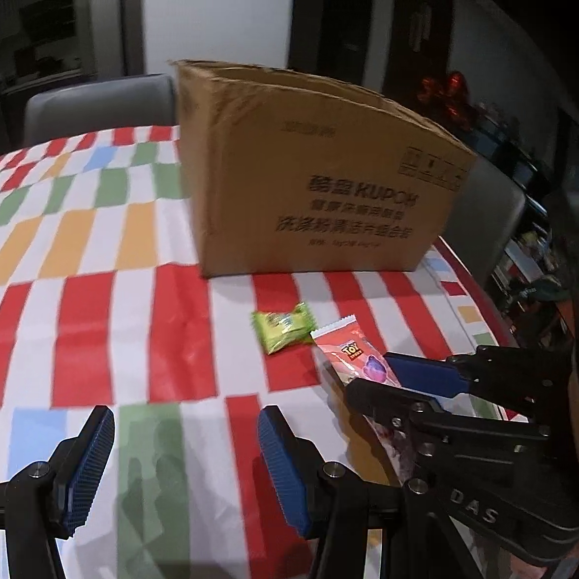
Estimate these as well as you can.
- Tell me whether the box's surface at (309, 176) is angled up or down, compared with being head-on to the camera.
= Down
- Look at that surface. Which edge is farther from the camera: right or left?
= Right
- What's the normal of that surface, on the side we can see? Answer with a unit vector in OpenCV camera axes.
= x=0.30, y=0.76, z=-0.58
